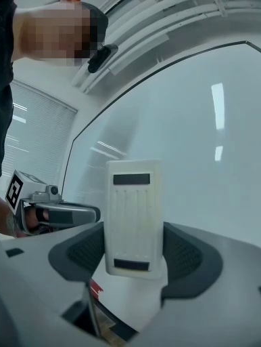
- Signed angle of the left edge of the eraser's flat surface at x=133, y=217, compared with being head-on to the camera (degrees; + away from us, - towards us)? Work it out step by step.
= Normal (right, down, forward): x=-0.10, y=-0.23, z=-0.97
Result: 4
